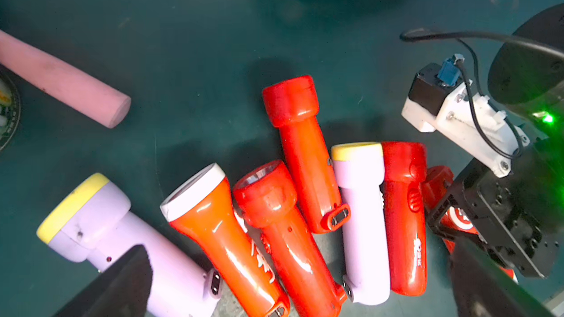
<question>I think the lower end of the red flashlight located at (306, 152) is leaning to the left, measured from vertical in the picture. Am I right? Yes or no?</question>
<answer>no</answer>
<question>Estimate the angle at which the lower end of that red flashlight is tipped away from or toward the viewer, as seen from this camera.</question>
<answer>13° away from the viewer</answer>
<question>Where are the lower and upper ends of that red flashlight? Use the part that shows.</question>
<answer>(330, 232) and (284, 81)</answer>
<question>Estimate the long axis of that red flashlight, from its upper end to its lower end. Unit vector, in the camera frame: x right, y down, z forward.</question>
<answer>x=0.32, y=0.93, z=0.20</answer>
